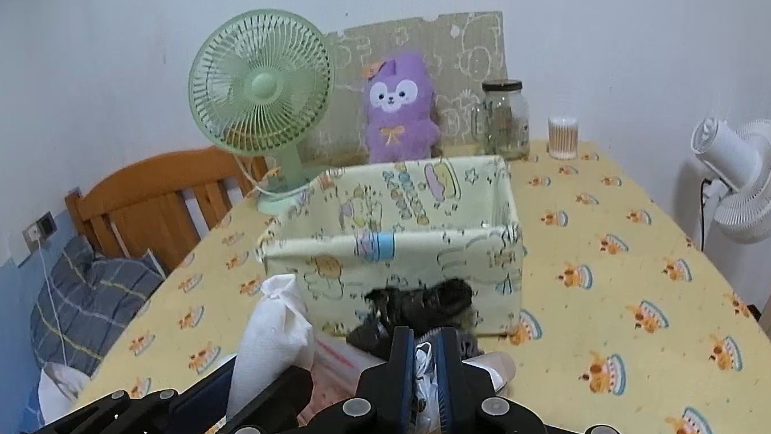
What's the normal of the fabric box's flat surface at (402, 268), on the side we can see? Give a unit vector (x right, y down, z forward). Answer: [-0.19, 0.48, -0.85]
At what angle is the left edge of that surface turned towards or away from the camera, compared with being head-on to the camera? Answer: Away from the camera by 11 degrees
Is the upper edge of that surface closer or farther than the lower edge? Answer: Closer
